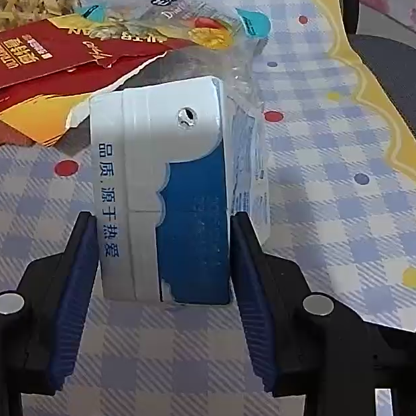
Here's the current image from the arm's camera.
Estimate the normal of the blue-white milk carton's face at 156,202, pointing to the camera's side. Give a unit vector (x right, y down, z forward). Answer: [-0.15, 0.24, -0.96]
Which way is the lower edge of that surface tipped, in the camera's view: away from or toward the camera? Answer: Away from the camera
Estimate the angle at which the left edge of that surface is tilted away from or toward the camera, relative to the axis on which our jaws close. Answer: 15 degrees away from the camera
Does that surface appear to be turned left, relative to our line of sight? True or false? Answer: True
